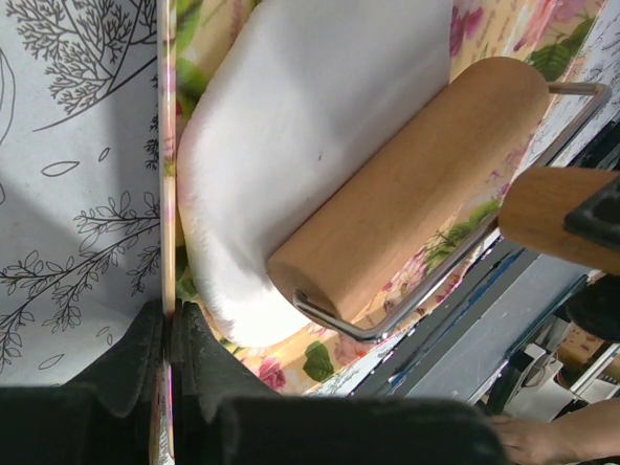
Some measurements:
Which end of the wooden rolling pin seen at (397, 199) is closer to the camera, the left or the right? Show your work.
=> Ends: right (532, 67); left (291, 302)
Axis, left to right (right, down, forward): [0.68, -0.67, 0.30]
Result: left
